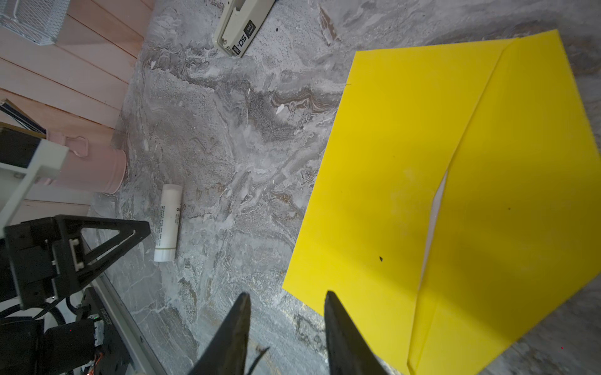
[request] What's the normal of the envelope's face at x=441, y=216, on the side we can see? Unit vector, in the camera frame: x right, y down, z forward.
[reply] (-0.48, -0.19, -0.86)
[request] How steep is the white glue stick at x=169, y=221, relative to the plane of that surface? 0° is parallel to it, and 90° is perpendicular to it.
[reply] 1°
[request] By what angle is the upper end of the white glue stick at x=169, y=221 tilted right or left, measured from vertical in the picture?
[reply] right by 7°
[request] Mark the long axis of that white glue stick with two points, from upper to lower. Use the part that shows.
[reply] x=173, y=184 and x=164, y=261
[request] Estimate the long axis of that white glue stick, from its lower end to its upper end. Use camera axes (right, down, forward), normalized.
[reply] (0.00, -0.98, 0.19)
